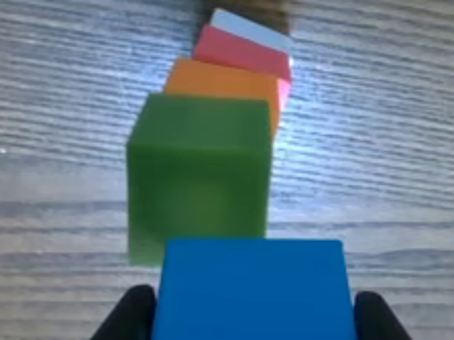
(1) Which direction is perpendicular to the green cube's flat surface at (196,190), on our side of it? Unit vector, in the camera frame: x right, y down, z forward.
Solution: (-0.03, 0.41, -0.91)
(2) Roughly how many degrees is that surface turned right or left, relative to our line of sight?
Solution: 5 degrees left
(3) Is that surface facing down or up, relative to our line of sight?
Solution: Down
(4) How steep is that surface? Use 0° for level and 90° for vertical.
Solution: 1 degree
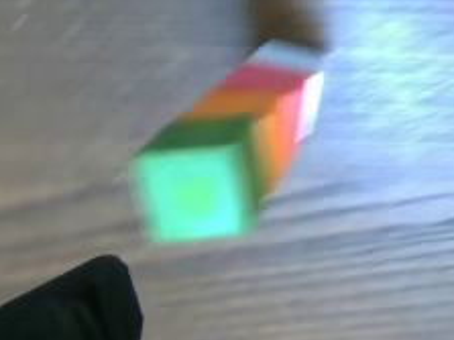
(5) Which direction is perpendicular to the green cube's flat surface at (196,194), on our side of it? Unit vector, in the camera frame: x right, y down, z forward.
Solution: (-0.29, 0.33, -0.90)
